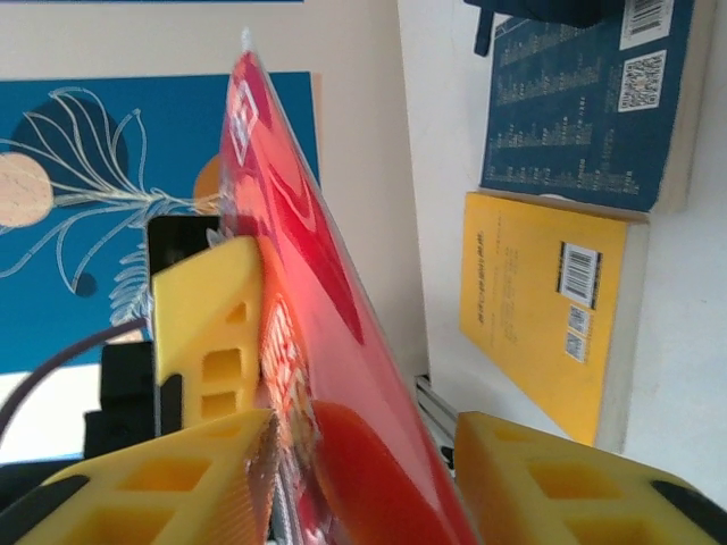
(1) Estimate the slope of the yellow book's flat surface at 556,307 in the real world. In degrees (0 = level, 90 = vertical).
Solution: 2 degrees
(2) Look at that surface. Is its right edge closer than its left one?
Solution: yes
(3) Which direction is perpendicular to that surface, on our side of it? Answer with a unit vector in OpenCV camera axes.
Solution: [-0.98, 0.06, -0.18]
